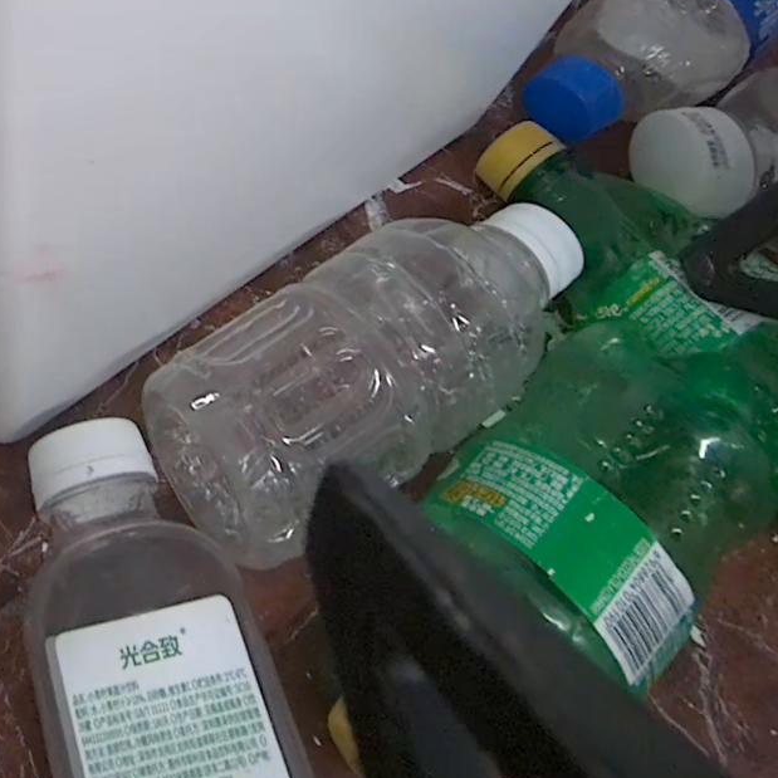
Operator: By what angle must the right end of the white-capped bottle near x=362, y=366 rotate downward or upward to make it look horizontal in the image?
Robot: Turn it downward by 32°.
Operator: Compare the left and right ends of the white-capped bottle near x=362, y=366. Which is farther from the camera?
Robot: The right end.
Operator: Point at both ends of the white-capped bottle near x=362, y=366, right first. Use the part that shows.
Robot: x=574, y=234 and x=172, y=486
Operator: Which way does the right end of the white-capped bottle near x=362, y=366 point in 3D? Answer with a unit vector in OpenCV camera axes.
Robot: x=0.70, y=-0.49, z=0.53
